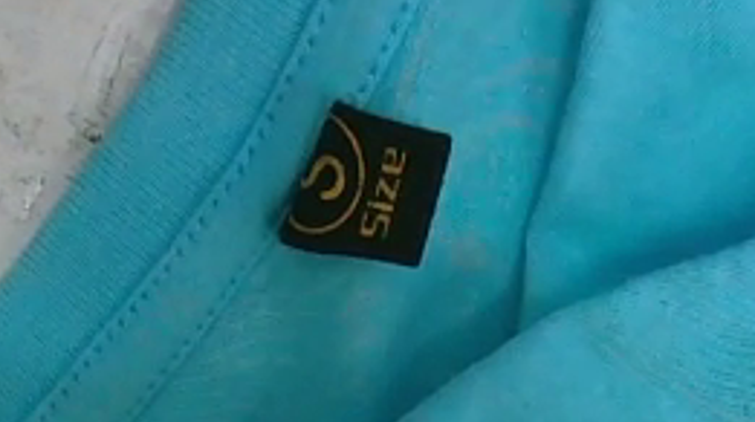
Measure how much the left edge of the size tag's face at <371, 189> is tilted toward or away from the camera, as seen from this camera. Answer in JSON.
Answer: {"direction": "toward", "degrees": 11}
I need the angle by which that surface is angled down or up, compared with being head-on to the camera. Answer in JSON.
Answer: {"direction": "down", "degrees": 6}
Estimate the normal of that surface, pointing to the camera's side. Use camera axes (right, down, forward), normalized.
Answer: [0.19, 0.12, -0.97]
